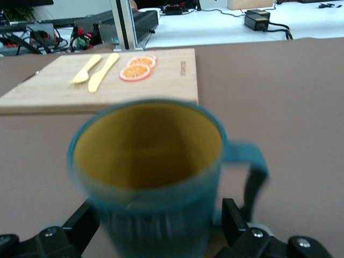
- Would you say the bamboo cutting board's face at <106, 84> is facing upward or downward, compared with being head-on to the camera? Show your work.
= Normal (right, down, forward): (-0.07, -0.79, -0.62)
Result: up
